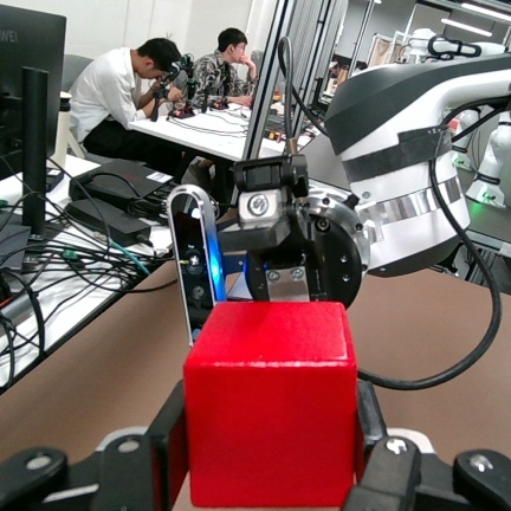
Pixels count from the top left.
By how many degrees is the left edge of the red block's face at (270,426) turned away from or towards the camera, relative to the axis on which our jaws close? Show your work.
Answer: Normal (right, down, forward): x=-0.11, y=0.17, z=-0.98
Line between the fingertips: x=0.99, y=-0.02, z=-0.11
Result: 0 degrees
